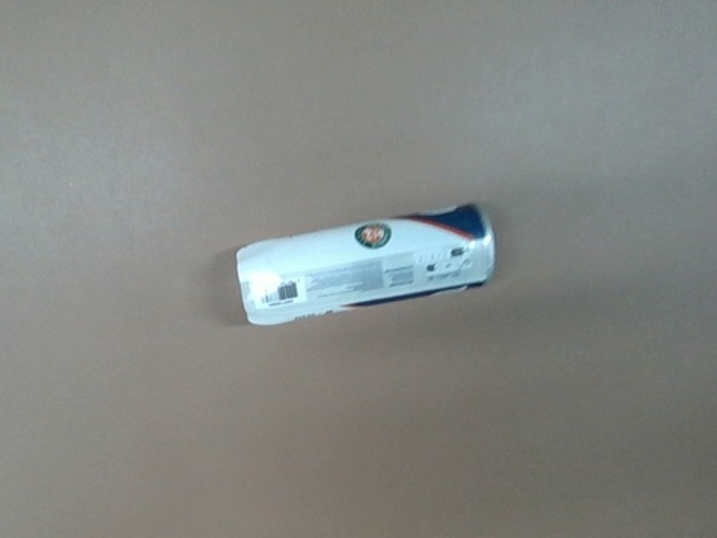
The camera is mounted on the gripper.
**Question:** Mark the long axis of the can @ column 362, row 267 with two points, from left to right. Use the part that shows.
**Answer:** column 241, row 292 and column 494, row 240

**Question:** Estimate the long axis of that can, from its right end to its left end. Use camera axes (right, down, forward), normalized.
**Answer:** x=-0.97, y=0.19, z=-0.12

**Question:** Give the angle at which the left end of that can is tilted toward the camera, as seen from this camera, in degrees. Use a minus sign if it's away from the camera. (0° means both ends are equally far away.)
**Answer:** 8

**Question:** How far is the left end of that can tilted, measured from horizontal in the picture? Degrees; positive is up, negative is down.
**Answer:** -12

